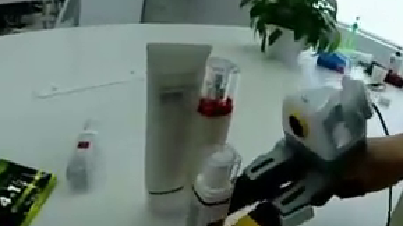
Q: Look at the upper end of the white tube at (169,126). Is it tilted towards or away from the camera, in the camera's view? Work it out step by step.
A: Ends: upper (178,41); lower (162,211)
Axis, lower to upper (right, down, forward): x=0.14, y=-0.91, z=-0.40
Result: towards
